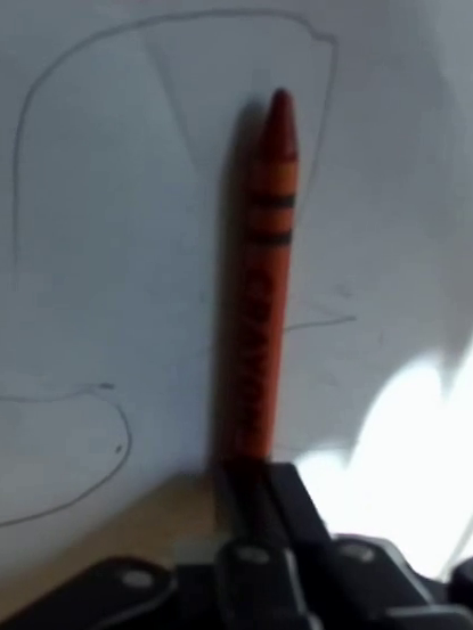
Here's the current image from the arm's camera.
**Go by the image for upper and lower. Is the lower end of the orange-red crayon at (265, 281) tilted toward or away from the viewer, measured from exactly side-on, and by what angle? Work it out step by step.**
Ends: lower (248, 458); upper (283, 89)
Axis, upper to lower (right, down, forward): (-0.07, 0.95, 0.29)
Result: away from the viewer by 15 degrees

